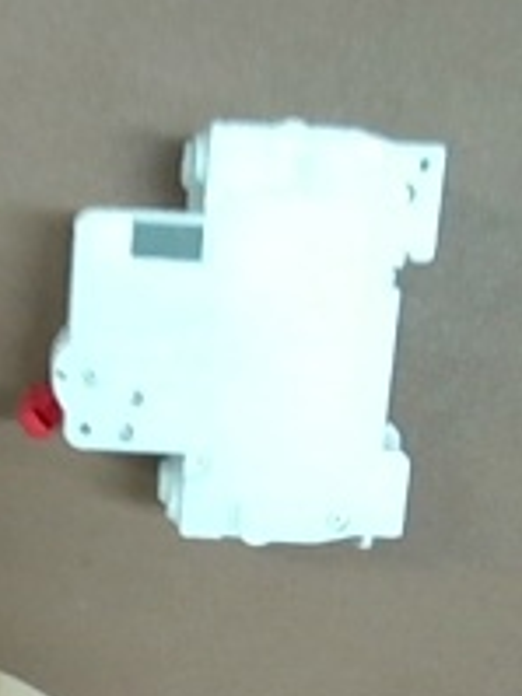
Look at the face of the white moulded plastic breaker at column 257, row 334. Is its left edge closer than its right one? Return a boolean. True
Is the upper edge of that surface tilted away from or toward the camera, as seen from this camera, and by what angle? 4 degrees toward the camera
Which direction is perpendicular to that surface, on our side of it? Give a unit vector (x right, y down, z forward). [0.16, 0.08, -0.98]
